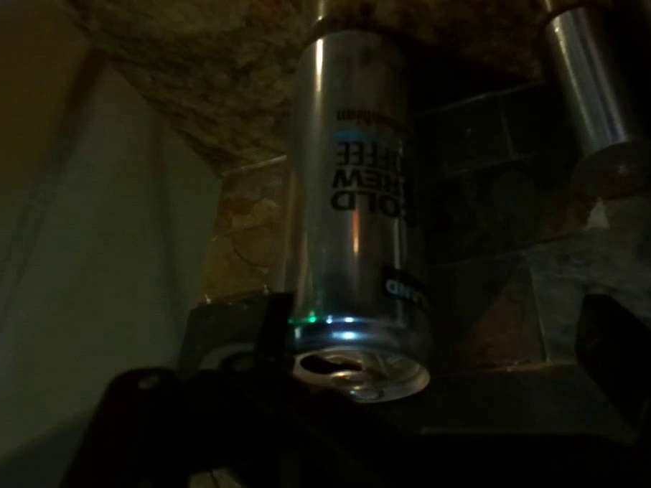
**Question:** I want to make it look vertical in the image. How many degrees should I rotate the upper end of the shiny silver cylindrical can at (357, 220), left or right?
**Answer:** turn it 3 degrees right

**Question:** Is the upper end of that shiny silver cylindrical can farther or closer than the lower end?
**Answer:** farther

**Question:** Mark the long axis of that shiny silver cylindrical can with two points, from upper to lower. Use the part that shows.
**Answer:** (347, 30) and (367, 401)

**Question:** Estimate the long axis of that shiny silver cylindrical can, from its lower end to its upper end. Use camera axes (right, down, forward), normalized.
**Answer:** [-0.01, -0.85, 0.53]

